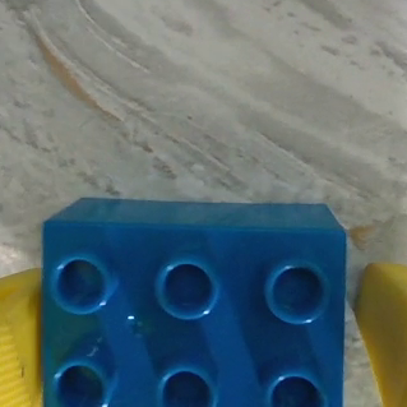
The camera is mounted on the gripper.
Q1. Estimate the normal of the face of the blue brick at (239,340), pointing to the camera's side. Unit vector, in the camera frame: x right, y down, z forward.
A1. [-0.05, 0.21, -0.98]

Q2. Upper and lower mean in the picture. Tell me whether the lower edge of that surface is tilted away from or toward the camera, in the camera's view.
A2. Away.

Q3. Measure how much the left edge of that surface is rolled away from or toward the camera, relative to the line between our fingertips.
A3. 2 deg away.

